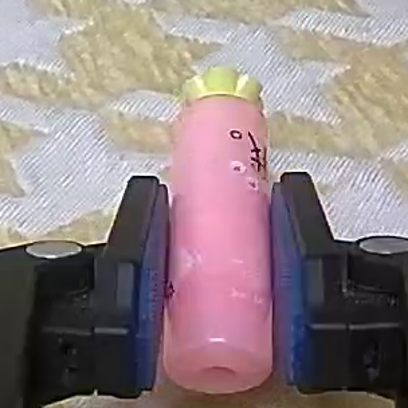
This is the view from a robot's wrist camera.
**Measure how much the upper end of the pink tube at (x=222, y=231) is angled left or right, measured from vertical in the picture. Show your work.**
Ends: upper (x=222, y=69); lower (x=221, y=392)
Result: 0°

